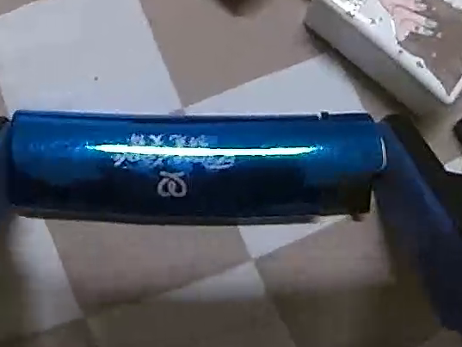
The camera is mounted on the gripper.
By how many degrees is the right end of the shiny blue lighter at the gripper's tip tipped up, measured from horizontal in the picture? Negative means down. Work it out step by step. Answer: Ends: right column 385, row 161; left column 8, row 166
Result: 1
